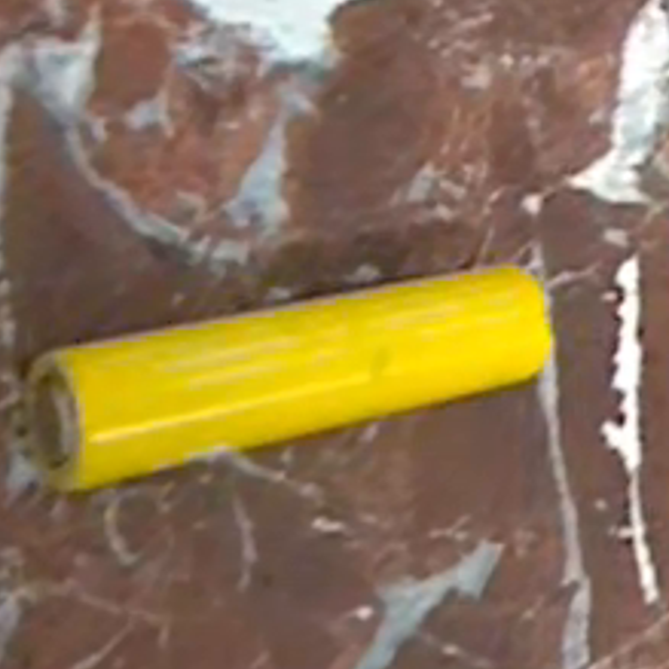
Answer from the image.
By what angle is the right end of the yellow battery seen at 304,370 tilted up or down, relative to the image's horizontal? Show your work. Ends: right 549,317; left 35,428
Result: Up by 12°.
